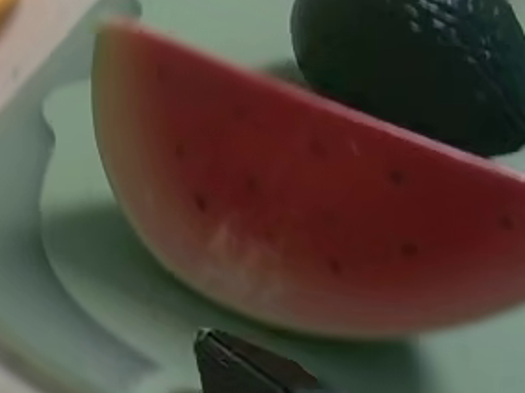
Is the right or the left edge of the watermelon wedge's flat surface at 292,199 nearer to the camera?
right
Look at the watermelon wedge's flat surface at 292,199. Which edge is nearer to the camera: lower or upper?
upper
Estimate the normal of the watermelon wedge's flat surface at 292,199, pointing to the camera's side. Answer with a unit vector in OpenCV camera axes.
[-0.21, 0.26, -0.94]
